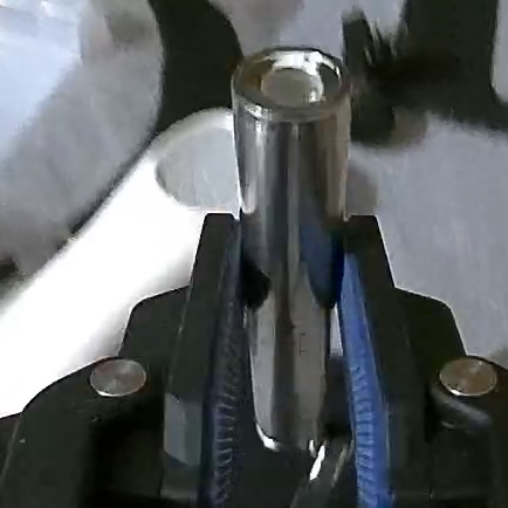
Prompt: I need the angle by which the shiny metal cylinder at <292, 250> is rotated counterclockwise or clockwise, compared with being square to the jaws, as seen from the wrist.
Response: clockwise by 1 deg

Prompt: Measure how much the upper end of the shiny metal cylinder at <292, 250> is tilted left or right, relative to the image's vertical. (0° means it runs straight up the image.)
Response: right by 2 deg

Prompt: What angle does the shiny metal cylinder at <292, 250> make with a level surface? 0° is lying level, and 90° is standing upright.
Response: 76 deg

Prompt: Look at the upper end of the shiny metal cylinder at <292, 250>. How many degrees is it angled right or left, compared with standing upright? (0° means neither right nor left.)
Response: 0 deg

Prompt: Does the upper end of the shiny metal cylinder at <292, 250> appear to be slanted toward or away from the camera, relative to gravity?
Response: away

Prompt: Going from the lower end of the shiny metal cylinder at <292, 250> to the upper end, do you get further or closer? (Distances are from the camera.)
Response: closer

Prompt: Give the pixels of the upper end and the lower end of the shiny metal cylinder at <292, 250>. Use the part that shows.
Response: <300, 49> and <284, 450>

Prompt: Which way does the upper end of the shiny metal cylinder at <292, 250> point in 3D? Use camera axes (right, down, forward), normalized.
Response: [0.00, -0.72, -0.69]

